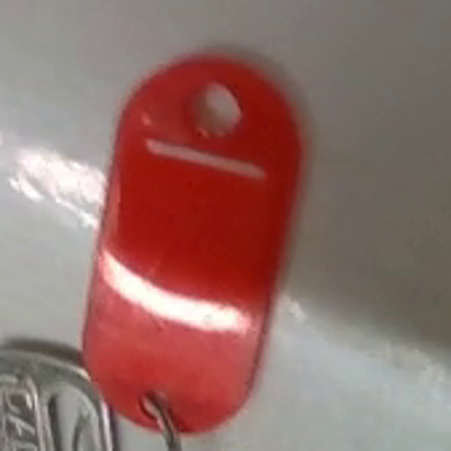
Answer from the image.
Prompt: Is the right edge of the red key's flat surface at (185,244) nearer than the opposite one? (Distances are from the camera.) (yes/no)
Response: yes

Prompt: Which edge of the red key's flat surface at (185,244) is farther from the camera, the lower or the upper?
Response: the lower edge

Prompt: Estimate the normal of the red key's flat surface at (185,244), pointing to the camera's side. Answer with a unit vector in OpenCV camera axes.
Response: (-0.29, 0.29, -0.91)

